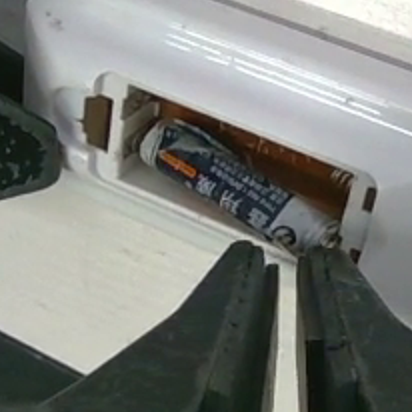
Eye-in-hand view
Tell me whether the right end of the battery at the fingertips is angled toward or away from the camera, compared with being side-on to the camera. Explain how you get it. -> Ends: right [333, 251]; left [148, 128]
Axis, left to right (right, down, forward): [0.77, 0.53, -0.35]
Result: toward the camera
